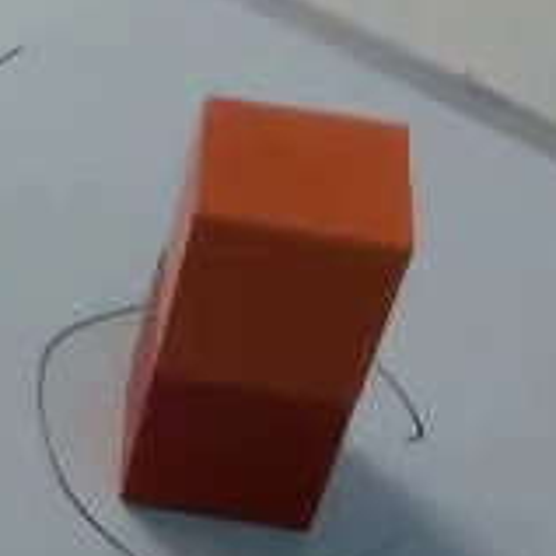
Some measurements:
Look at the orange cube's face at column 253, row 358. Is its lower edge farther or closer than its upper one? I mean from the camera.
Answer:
Farther.
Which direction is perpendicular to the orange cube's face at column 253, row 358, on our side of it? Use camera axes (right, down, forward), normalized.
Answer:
(-0.04, 0.64, -0.76)
